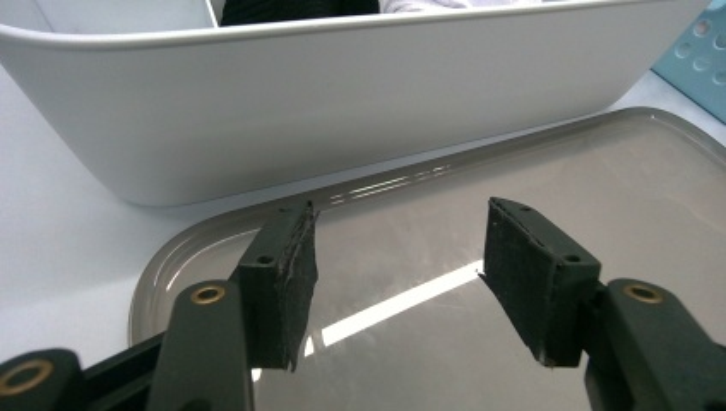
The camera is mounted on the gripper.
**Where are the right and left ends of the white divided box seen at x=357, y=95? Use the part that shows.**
x=700, y=40 and x=36, y=147

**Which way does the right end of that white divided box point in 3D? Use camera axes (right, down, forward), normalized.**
(0.91, -0.24, 0.32)

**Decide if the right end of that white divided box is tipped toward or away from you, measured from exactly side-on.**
Away

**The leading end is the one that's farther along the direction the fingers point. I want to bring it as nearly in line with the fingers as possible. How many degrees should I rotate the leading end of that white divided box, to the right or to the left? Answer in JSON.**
{"turn": "left", "degrees": 67}

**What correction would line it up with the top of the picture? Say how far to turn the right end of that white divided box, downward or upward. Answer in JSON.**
{"turn": "down", "degrees": 9}

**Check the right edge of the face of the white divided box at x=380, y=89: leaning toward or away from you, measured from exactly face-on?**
Away

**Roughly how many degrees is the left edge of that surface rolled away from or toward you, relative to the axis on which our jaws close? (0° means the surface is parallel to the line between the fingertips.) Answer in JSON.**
{"direction": "toward", "degrees": 22}

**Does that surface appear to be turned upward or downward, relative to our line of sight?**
Down

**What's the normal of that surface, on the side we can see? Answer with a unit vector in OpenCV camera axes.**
(0.37, 0.82, -0.43)

